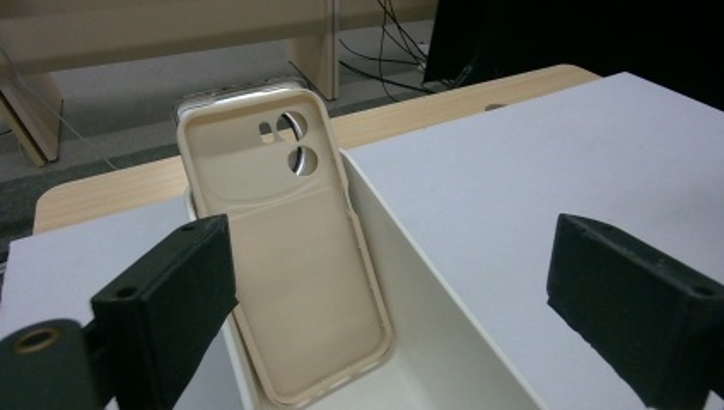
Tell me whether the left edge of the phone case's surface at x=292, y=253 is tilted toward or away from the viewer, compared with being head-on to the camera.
toward the viewer
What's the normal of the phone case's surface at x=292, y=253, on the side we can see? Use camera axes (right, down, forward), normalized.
(0.37, -0.02, -0.93)
